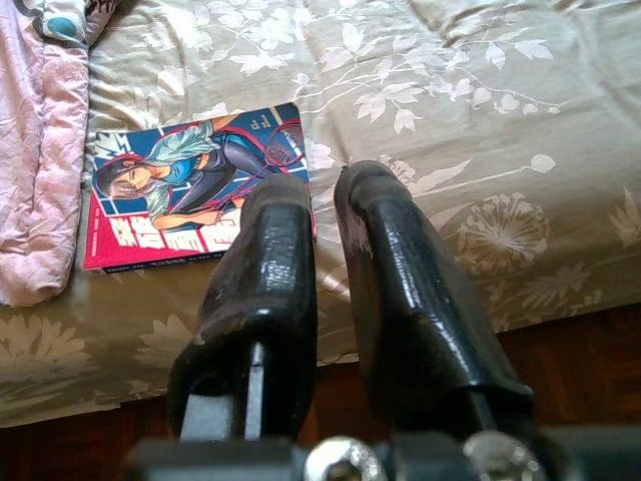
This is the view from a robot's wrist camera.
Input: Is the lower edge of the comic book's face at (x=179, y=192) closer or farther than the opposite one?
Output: Closer
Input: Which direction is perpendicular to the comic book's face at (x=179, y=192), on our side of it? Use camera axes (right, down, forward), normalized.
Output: x=-0.05, y=-0.40, z=-0.92
